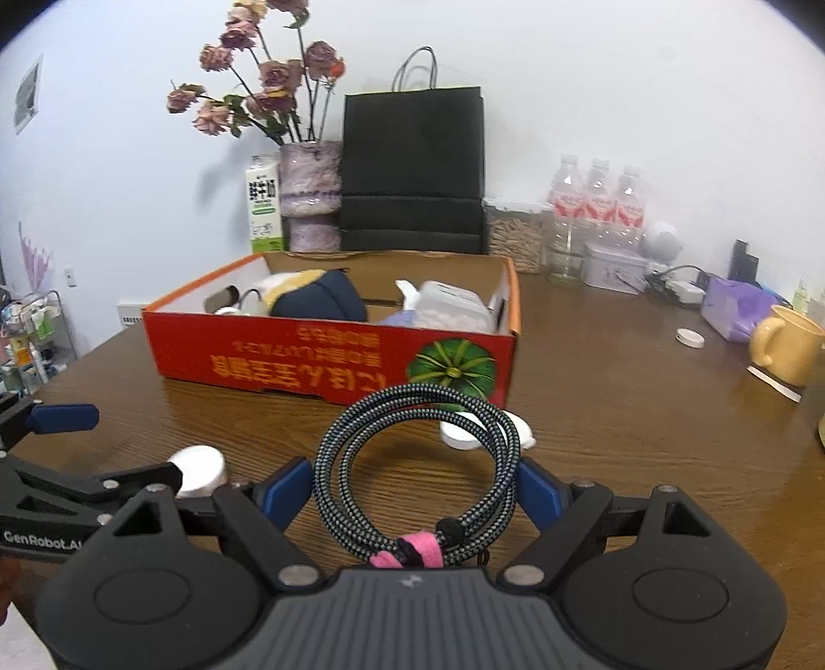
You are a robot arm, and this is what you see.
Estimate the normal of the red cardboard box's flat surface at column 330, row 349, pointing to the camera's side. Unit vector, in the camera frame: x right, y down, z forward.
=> [-0.21, 0.45, -0.87]
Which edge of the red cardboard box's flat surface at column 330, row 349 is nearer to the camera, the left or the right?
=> right
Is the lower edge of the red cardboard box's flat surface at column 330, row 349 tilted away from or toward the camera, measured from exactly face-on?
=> away
